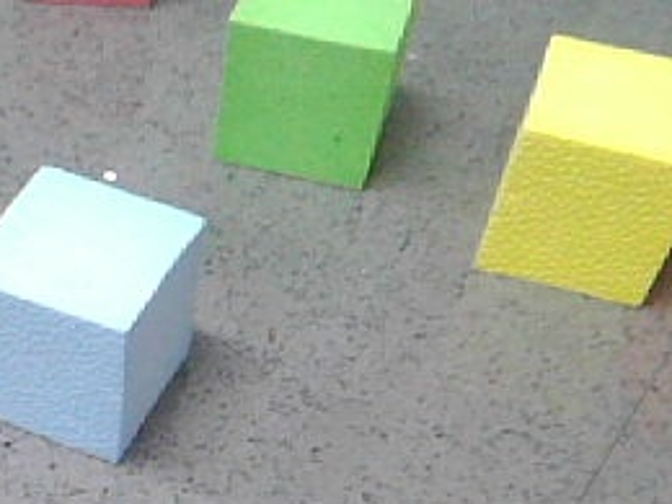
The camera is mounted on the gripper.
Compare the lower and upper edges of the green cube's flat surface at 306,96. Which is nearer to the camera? The upper edge.
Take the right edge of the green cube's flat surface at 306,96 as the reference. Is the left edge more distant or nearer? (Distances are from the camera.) More distant.
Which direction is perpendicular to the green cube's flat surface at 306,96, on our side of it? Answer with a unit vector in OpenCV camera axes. [-0.20, 0.61, -0.77]
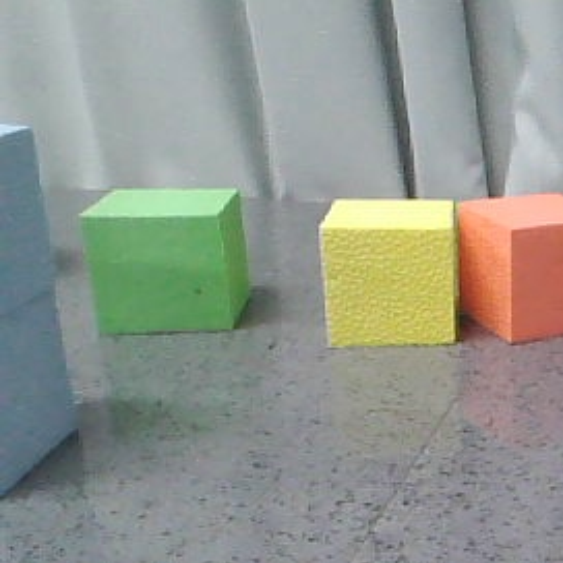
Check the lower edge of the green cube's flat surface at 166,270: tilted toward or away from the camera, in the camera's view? Away.
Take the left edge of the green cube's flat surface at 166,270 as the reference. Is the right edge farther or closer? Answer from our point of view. Closer.
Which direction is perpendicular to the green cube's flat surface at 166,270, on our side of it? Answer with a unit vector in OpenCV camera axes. [-0.13, 0.29, -0.95]
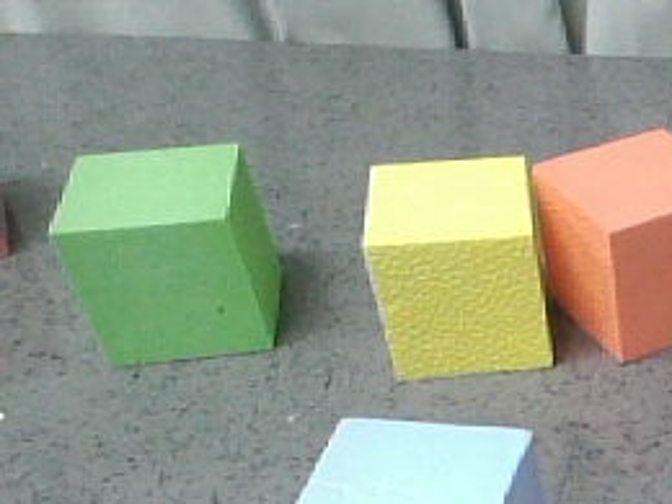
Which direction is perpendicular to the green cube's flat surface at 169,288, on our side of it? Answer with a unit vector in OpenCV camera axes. [-0.06, 0.51, -0.86]
